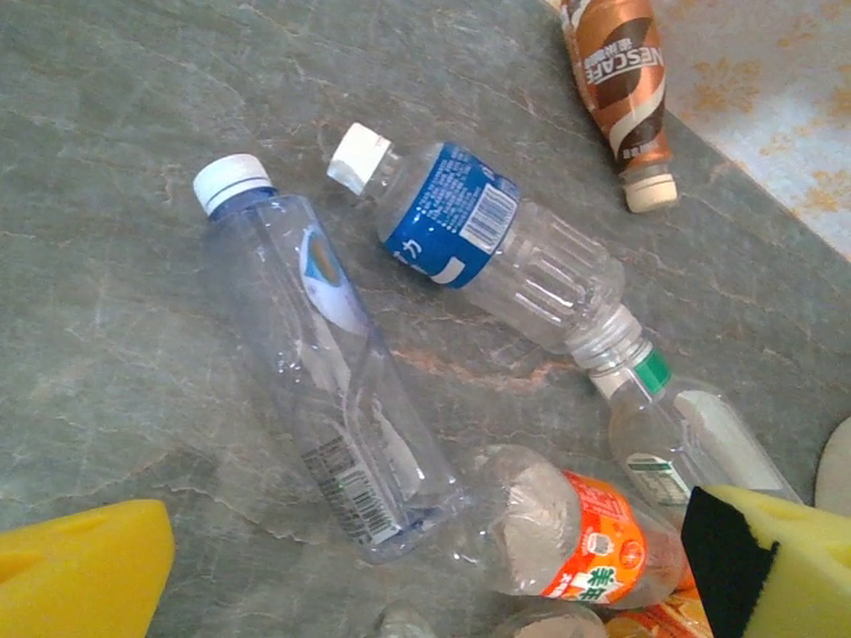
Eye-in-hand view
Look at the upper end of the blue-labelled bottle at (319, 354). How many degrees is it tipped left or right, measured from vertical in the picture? Left by 25°
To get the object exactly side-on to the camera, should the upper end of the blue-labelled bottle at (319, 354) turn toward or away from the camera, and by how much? Turn it toward the camera by 6°
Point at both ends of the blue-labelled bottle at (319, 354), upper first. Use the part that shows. (228, 156) and (410, 550)
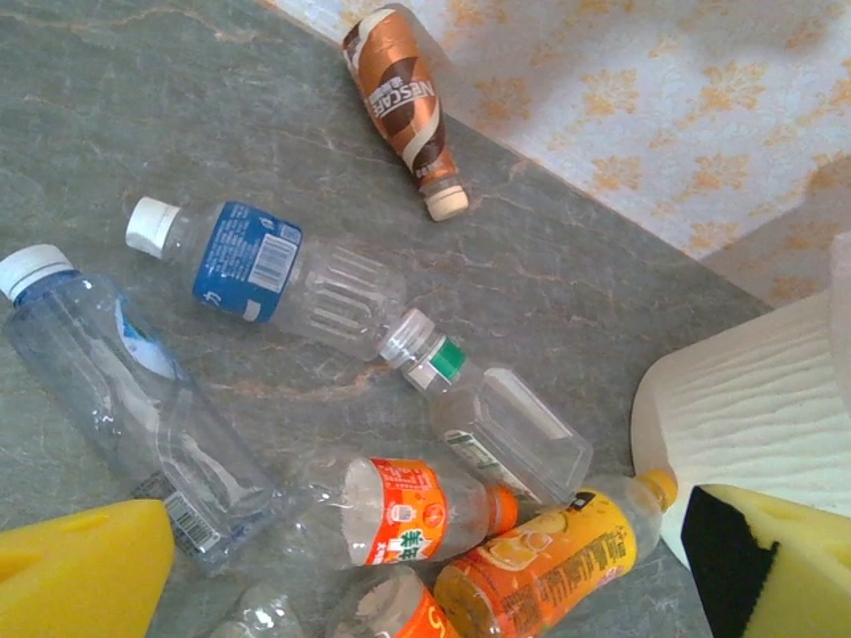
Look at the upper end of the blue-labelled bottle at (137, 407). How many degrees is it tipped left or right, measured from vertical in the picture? Left by 40°
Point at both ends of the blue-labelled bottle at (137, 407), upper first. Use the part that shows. (12, 255) and (250, 542)
